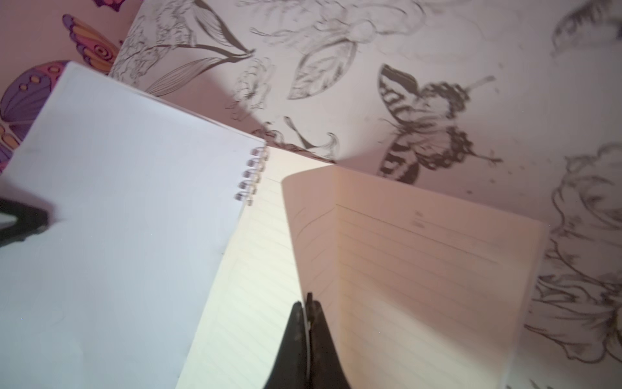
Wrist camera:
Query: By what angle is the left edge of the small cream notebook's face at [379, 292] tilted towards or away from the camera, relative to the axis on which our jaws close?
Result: 22 degrees away
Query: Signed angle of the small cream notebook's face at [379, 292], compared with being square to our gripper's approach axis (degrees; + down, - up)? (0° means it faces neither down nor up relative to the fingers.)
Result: -39
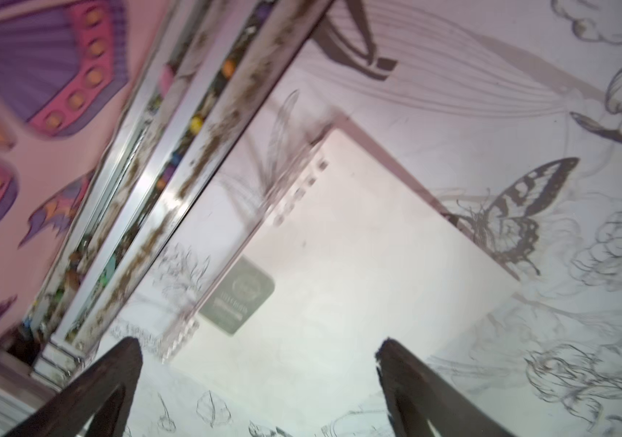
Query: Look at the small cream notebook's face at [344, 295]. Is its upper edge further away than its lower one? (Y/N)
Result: N
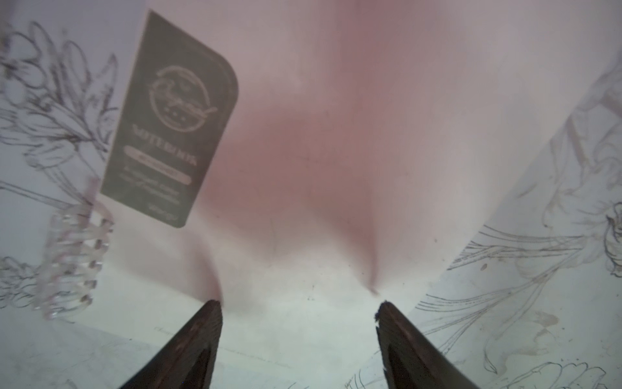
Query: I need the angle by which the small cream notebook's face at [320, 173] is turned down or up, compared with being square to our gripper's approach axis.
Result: 5 degrees up
